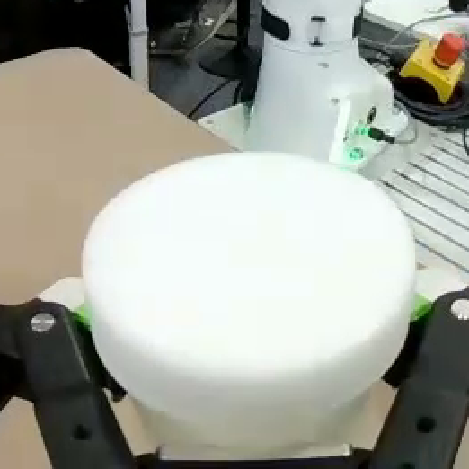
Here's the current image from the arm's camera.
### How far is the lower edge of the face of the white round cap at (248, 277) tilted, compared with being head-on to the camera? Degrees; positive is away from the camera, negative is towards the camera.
-44

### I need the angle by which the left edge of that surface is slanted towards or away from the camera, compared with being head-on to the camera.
4 degrees away.

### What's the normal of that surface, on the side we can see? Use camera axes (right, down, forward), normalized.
(-0.06, -0.74, -0.67)

